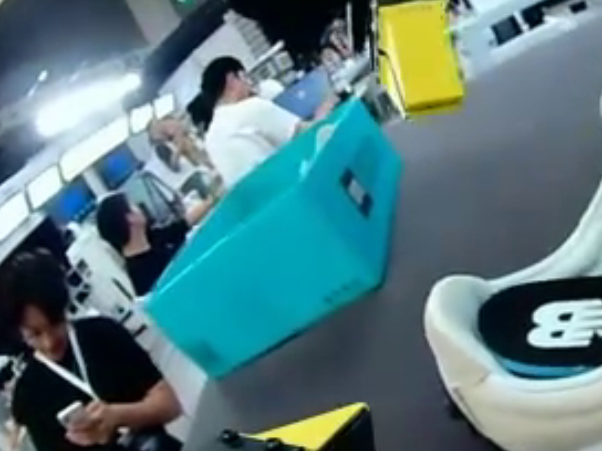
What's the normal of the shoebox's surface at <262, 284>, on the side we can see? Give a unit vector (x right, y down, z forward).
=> x=-0.21, y=0.49, z=-0.85
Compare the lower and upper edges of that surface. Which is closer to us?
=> Upper.
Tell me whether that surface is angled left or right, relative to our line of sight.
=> Left.
